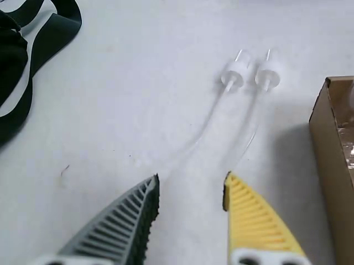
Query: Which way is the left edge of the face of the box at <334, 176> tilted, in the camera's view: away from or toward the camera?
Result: away
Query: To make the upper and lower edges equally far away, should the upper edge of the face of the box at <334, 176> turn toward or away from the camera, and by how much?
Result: turn it 2 deg away from the camera
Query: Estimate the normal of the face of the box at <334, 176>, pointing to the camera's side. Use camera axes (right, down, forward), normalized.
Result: x=-0.98, y=0.00, z=0.22
